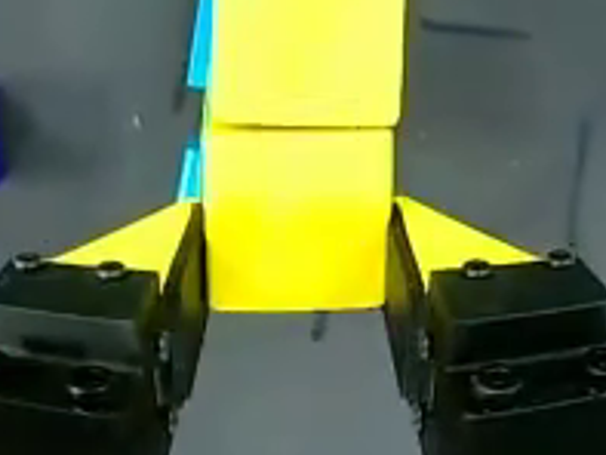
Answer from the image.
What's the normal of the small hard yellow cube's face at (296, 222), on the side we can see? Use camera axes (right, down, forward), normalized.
(0.06, 0.20, -0.98)
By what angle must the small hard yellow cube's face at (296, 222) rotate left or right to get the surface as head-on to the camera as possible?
Turn it left by 3 degrees
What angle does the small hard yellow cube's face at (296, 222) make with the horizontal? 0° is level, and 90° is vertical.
5 degrees
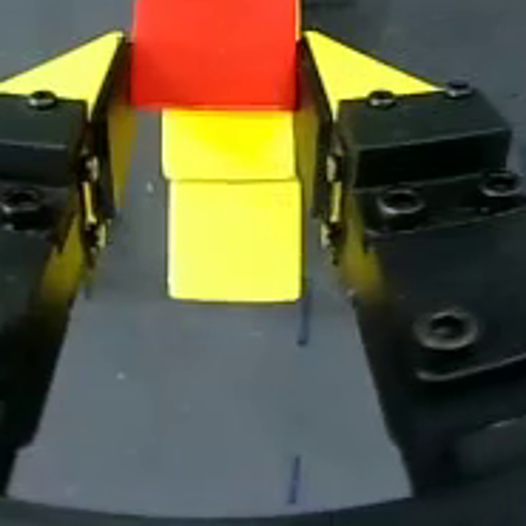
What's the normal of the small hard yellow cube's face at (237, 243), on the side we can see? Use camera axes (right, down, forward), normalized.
(-0.05, 0.24, -0.97)
